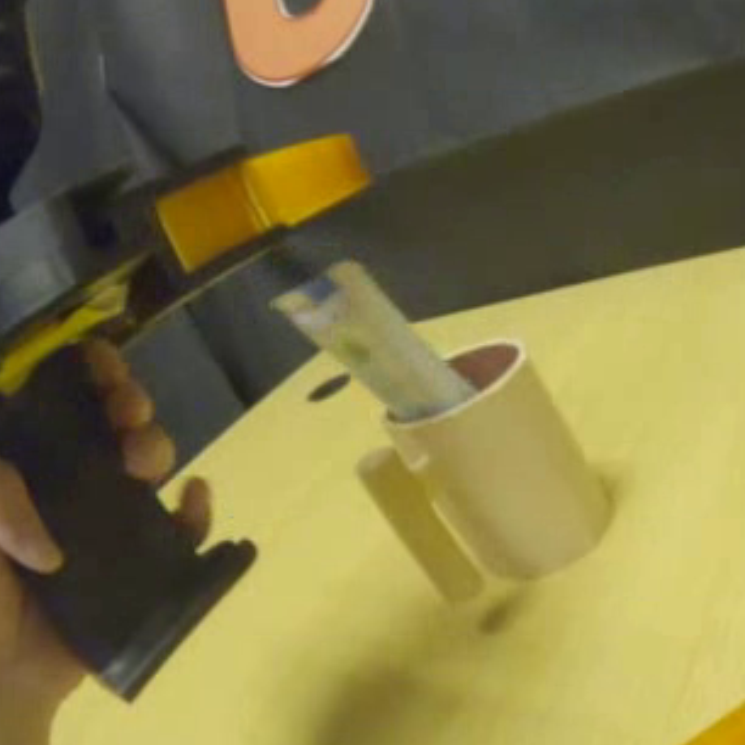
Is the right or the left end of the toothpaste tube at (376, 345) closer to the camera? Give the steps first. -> Ends: left (303, 271); right (453, 416)
Axis, right to left (right, down, forward): [-0.66, -0.64, -0.39]
Result: left
